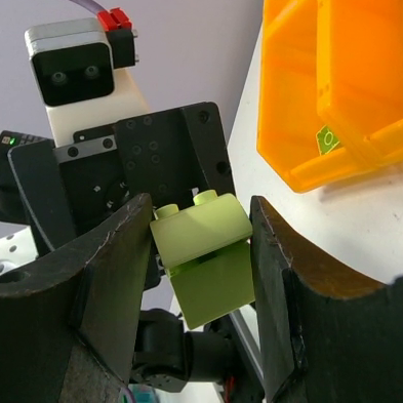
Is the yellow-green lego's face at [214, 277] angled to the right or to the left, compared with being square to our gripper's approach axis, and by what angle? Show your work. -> Normal (right, down, forward): x=0.01, y=0.24, z=-0.97
Fingers: x=0.03, y=-0.84, z=0.55
Result: To the right by 5°.
